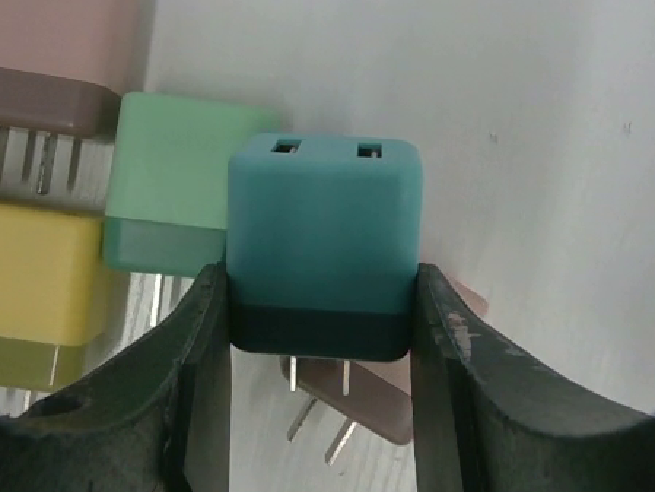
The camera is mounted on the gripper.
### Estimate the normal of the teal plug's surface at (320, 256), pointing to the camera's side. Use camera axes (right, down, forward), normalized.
(-0.04, 0.28, -0.96)

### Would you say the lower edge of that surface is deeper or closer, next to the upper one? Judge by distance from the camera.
Deeper.

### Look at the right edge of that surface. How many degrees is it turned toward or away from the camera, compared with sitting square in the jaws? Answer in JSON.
{"direction": "toward", "degrees": 2}

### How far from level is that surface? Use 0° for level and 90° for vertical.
14°.

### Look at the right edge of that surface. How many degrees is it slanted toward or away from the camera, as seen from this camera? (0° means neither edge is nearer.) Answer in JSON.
{"direction": "toward", "degrees": 3}

